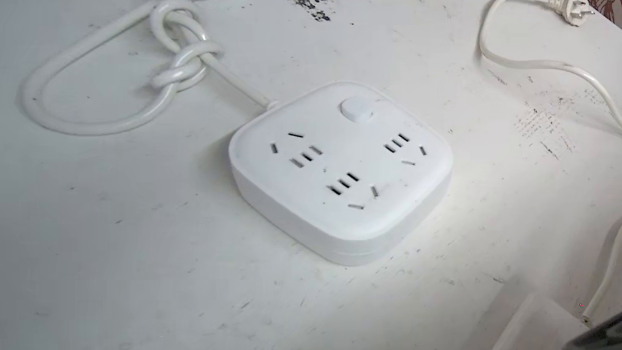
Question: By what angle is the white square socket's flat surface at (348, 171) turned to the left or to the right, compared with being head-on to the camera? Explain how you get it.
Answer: Normal (right, down, forward): (-0.06, -0.61, -0.79)
Result: 0°

